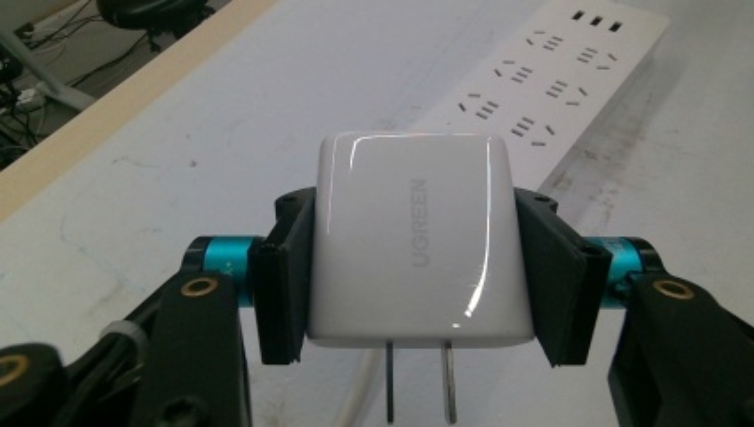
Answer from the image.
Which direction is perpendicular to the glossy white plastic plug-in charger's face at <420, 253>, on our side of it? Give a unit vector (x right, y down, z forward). [-0.04, -0.37, -0.93]
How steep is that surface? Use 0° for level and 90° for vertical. 12 deg
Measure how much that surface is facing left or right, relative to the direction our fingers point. left by 3 deg
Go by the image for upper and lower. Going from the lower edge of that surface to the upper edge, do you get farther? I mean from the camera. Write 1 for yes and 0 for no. 1
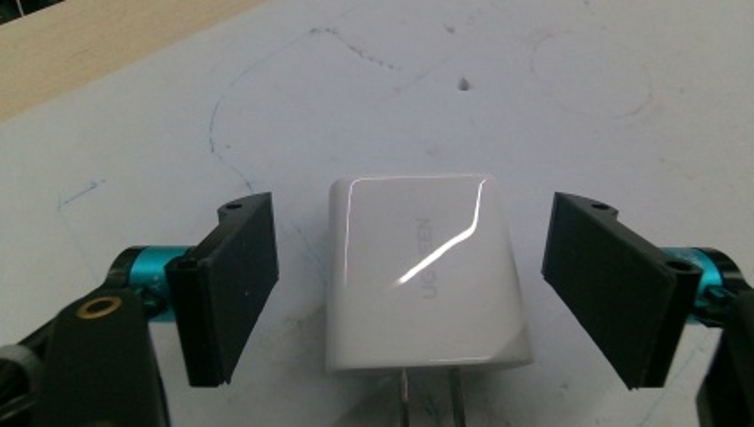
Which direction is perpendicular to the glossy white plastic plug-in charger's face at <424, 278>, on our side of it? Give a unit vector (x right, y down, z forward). [0.02, -0.47, -0.88]
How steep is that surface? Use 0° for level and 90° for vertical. 1 deg
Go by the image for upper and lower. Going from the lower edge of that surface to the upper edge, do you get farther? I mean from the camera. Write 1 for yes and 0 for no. 1
